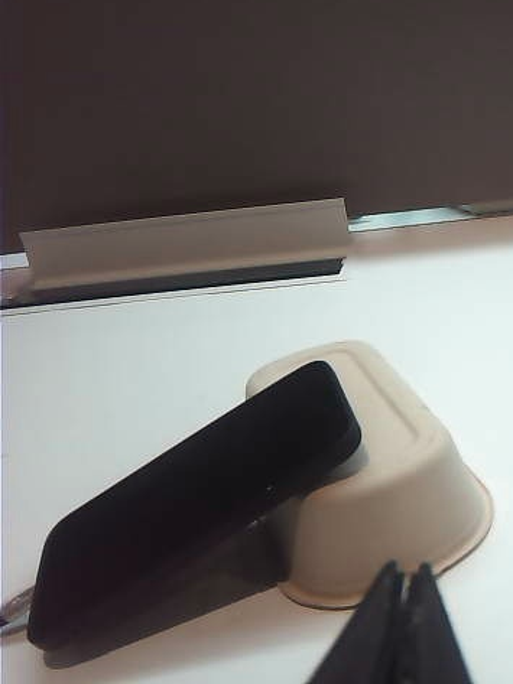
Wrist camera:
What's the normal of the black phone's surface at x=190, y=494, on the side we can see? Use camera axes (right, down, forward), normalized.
[-0.56, -0.69, -0.46]
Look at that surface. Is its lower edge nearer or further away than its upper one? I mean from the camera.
Nearer.
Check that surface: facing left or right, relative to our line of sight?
Left.
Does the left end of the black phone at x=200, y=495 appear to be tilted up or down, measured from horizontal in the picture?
Down.
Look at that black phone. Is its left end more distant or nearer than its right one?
More distant.
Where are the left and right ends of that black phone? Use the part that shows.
x=17, y=624 and x=349, y=392
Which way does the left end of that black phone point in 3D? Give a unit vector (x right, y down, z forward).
[-0.81, 0.57, 0.13]
